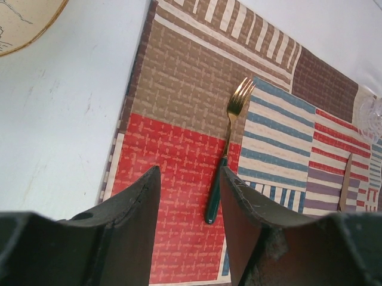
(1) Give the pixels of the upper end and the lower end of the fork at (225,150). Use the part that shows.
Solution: (242,76) and (207,223)
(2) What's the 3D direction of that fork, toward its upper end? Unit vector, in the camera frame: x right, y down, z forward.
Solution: x=0.26, y=-0.95, z=0.19
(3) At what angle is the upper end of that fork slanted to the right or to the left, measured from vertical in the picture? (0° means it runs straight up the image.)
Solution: to the right by 14°
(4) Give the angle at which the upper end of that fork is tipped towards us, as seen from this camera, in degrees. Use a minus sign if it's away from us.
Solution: -13
